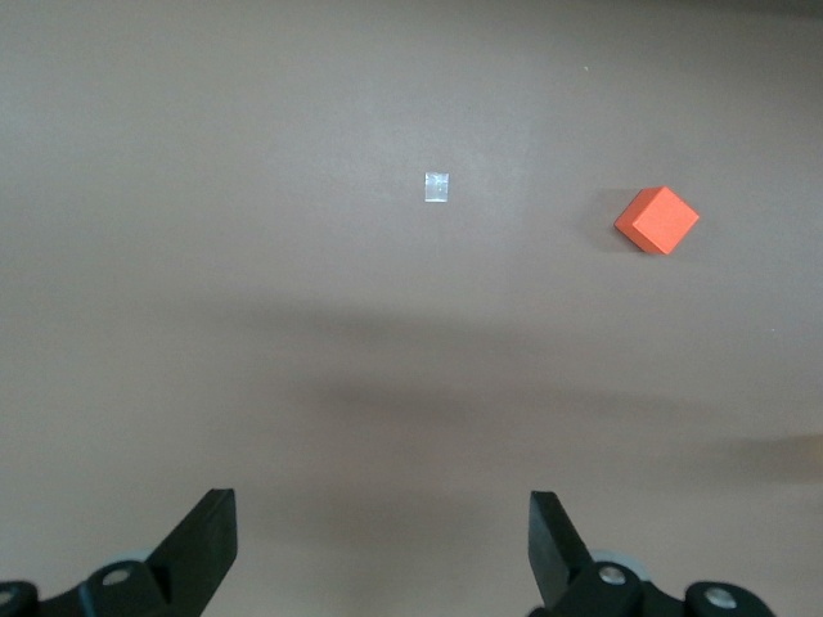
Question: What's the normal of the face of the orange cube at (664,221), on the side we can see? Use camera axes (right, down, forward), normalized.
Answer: [0.02, 0.19, -0.98]

